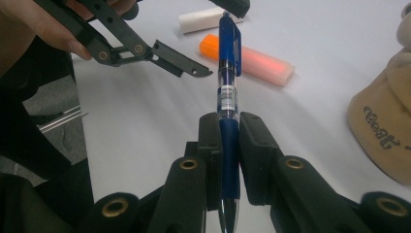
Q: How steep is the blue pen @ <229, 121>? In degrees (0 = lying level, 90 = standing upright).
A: 9 deg
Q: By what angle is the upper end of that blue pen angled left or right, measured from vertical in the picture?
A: 1 deg left
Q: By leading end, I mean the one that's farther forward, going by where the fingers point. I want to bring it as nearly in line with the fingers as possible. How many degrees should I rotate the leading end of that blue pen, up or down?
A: turn it 47 deg down
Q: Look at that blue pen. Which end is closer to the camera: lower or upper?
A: lower
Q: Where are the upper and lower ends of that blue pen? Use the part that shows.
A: <227, 11> and <230, 232>
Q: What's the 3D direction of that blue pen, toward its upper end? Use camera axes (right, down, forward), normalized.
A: (0.04, -0.90, 0.43)
